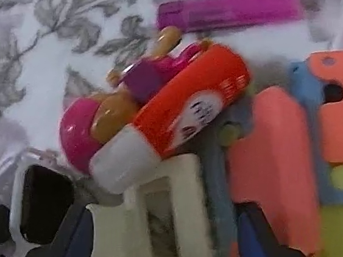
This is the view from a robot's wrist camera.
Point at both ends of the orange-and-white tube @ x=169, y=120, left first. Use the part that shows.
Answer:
x=99, y=185 and x=238, y=55
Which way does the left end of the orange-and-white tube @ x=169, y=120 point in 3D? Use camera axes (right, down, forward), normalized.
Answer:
(-0.72, 0.68, -0.13)
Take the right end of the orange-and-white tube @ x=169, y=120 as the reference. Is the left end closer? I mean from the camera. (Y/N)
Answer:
Y
